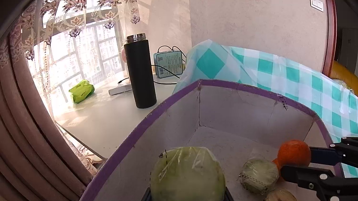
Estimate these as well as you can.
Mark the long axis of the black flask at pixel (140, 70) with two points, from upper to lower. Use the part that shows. (135, 34) and (147, 107)
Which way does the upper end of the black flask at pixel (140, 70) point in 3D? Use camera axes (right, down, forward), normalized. (-0.07, -0.91, -0.42)
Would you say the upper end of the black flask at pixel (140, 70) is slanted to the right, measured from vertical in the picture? no
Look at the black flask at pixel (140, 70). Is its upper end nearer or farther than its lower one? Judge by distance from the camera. nearer
